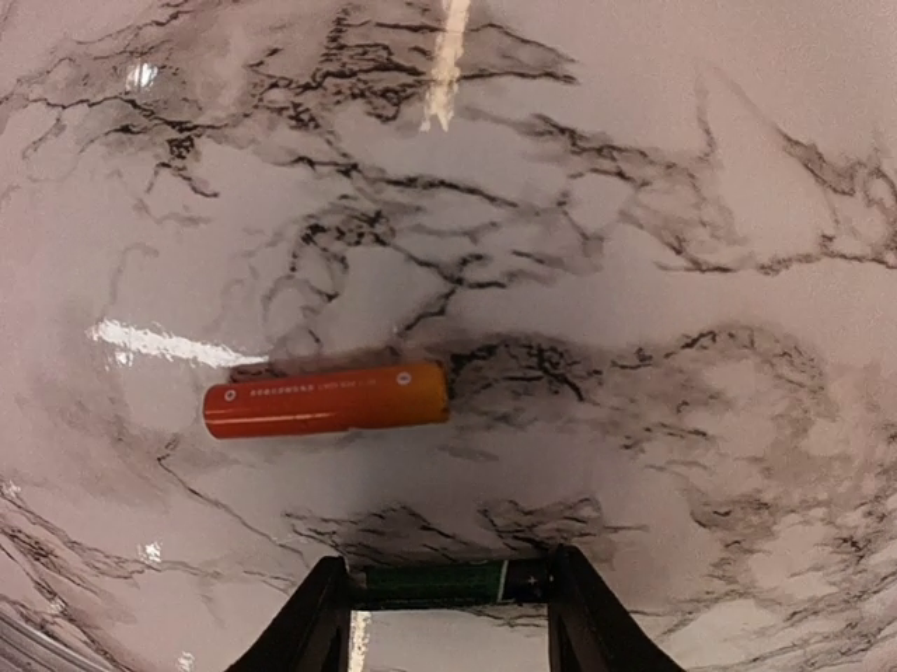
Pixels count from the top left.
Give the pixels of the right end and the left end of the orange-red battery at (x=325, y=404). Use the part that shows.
(x=446, y=390) and (x=203, y=415)
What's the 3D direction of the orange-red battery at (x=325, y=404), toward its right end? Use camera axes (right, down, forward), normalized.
[0.99, -0.13, -0.07]
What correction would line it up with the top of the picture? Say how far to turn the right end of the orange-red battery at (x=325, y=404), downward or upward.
turn it down by 6 degrees
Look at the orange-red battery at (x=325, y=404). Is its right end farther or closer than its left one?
closer
